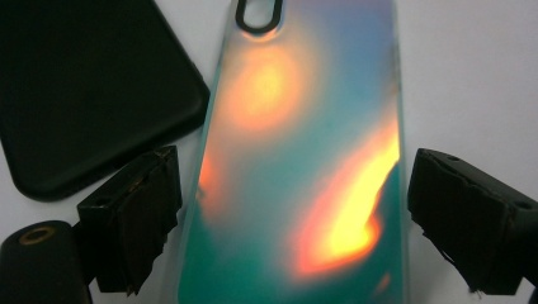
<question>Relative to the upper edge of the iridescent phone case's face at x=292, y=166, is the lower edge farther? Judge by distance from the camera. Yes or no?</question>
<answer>No.</answer>
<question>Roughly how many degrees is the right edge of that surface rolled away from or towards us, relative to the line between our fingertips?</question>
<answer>2° towards.</answer>
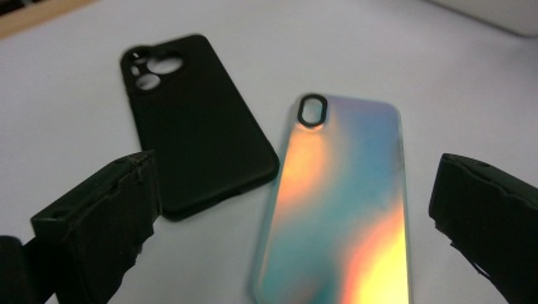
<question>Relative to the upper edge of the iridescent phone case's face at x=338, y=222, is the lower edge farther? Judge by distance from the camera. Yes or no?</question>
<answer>No.</answer>
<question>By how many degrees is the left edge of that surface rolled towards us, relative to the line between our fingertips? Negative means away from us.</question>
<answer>-2</answer>
